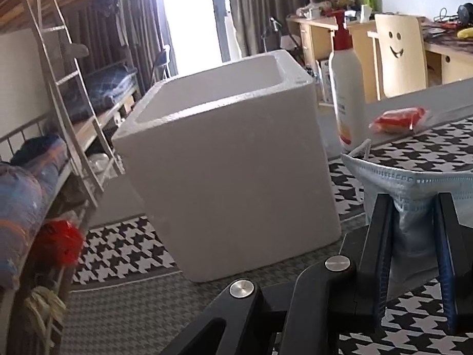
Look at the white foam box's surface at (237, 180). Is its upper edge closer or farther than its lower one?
Closer.

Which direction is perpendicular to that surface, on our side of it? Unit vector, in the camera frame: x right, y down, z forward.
(0.03, 0.51, -0.86)

